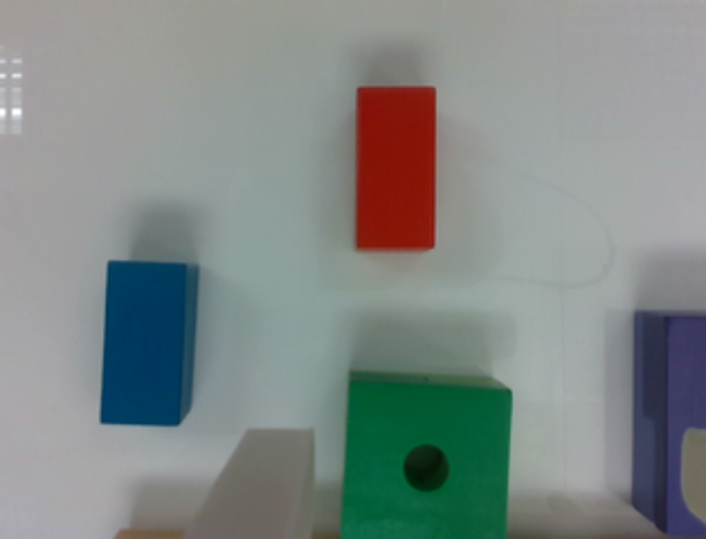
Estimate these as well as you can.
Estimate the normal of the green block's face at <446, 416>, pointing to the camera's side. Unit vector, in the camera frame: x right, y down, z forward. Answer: x=0.00, y=-0.01, z=-1.00
